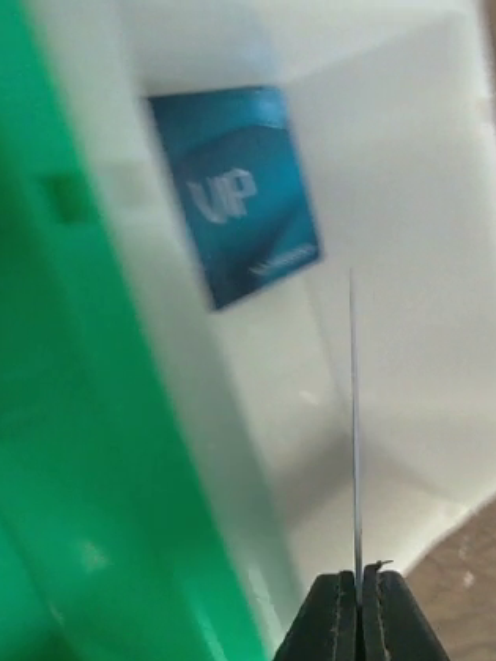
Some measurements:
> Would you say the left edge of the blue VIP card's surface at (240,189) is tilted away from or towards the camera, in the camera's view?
towards
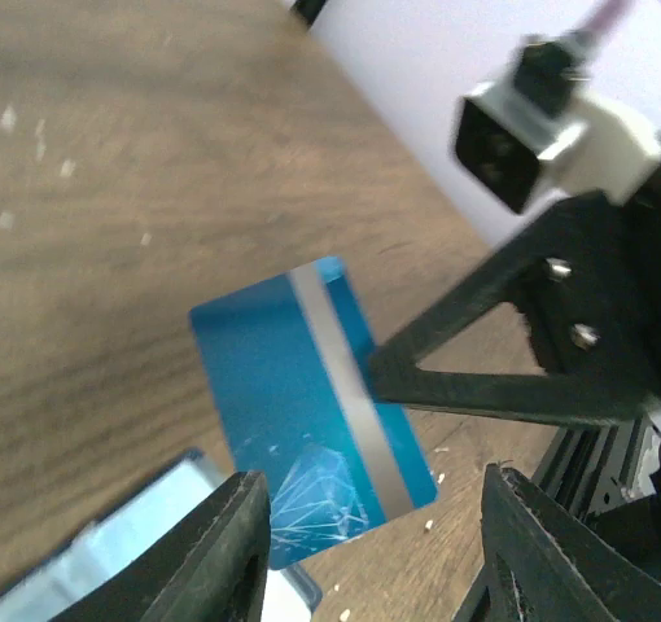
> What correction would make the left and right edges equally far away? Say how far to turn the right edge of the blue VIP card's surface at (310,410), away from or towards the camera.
turn it away from the camera by 8 degrees
